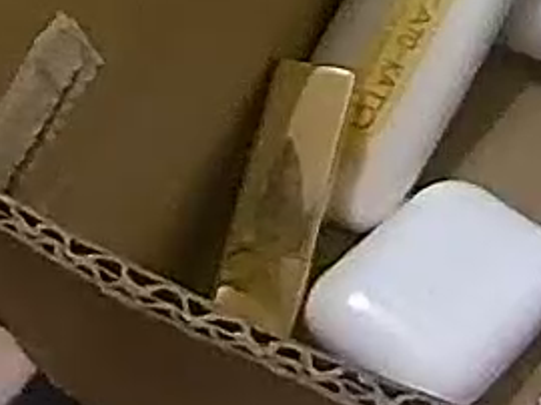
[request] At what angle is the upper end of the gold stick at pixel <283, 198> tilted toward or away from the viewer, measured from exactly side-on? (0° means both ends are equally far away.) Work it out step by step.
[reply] Ends: upper <317, 63>; lower <247, 331>
Axis, lower to upper (right, down, forward): (0.23, -0.97, -0.11)
Result: toward the viewer by 6°
